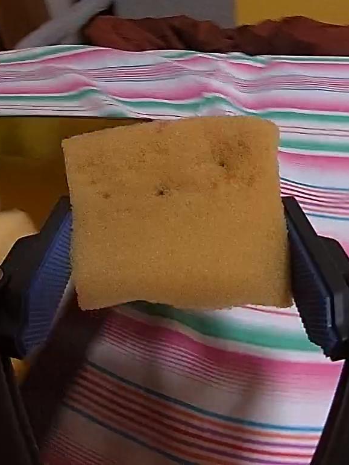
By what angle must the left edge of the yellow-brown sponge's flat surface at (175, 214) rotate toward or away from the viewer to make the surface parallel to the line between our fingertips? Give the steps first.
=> Normal (right, down, forward): (-0.14, -0.18, -0.97)
Line between the fingertips: (1.00, 0.00, 0.00)
Result: Turn it 8° toward the viewer.
